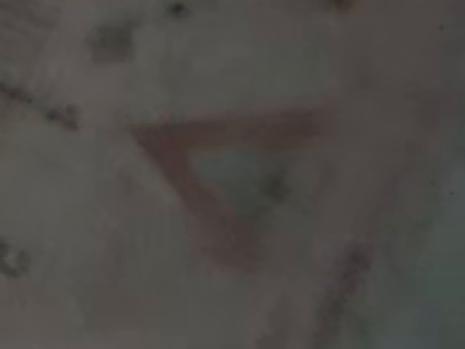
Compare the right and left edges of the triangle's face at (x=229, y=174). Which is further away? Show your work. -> Normal (right, down, forward): (0.62, 0.32, -0.71)
Result: Right.
